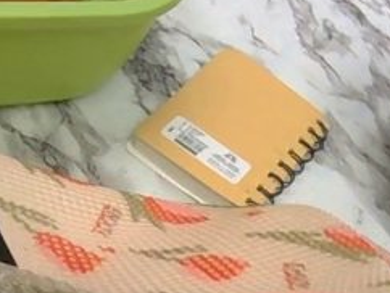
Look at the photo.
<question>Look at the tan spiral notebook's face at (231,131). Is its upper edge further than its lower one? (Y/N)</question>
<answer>Y</answer>
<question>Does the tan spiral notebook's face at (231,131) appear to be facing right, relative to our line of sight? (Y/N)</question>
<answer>Y</answer>
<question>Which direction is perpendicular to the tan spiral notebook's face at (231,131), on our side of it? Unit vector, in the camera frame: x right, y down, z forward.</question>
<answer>(0.26, -0.67, -0.69)</answer>
